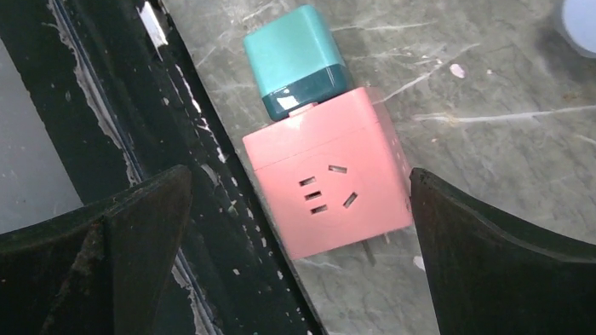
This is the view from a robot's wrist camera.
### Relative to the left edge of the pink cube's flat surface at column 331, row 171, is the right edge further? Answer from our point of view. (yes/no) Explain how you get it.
Normal (right, down, forward): x=-0.27, y=0.18, z=-0.95
Result: no

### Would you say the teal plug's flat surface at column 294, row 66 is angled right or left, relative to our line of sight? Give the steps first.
Normal (right, down, forward): x=-0.33, y=0.13, z=-0.94
Result: left

